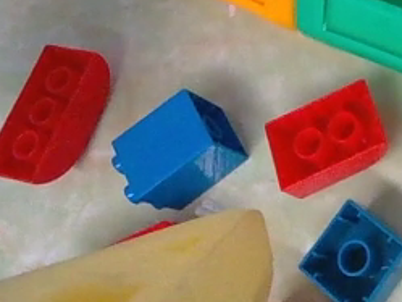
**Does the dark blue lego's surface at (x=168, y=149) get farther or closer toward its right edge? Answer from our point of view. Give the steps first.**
Normal (right, down, forward): [-0.51, -0.25, -0.82]
Result: closer

